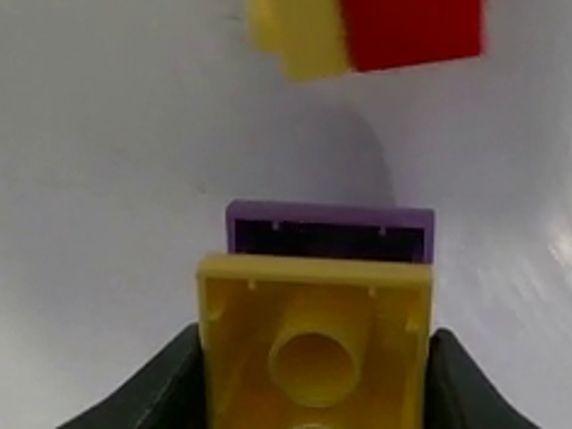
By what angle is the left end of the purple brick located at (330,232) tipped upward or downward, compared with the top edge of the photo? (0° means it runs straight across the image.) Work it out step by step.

Ends: left (226,226); right (433,237)
Result: 3 deg up.

